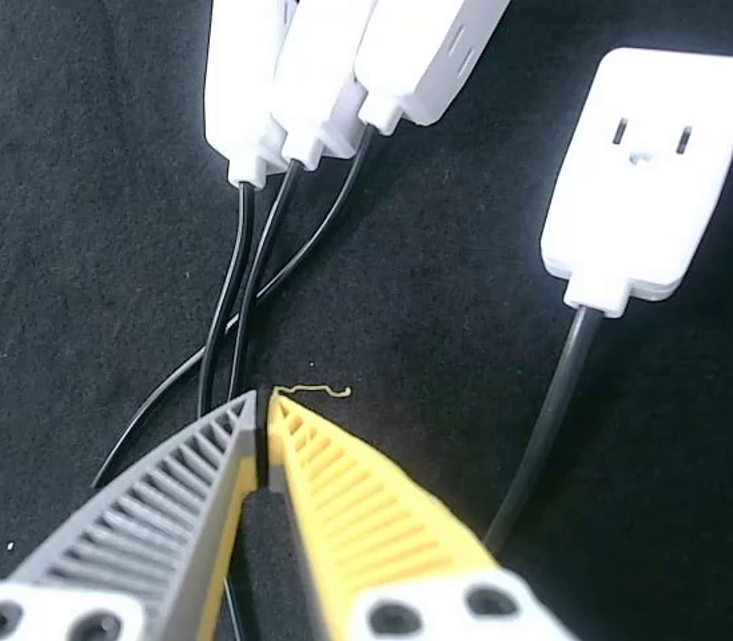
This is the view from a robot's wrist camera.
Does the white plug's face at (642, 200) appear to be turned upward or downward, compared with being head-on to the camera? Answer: Up
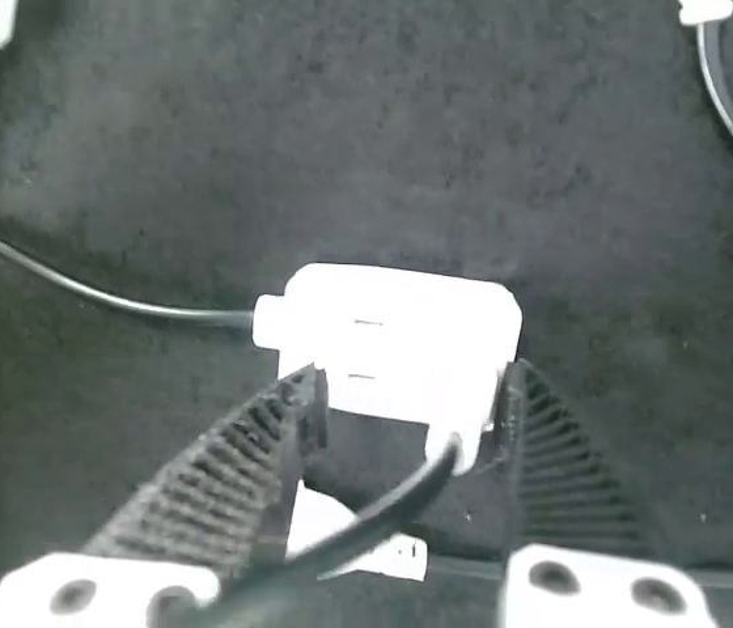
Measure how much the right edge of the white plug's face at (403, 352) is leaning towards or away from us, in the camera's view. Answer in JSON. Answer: {"direction": "towards", "degrees": 6}
